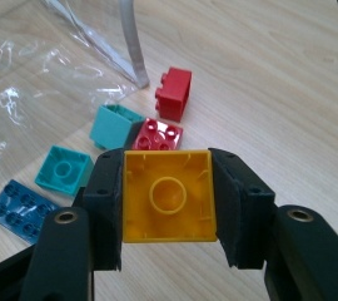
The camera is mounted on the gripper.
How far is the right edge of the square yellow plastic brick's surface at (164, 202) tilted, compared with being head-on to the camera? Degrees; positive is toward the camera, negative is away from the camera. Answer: -5
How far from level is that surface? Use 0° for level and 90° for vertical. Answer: 14 deg
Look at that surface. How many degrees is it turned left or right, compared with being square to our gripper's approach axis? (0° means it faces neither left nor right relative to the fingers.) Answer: 0 deg
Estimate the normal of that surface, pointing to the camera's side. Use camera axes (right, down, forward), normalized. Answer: (0.10, -0.23, -0.97)
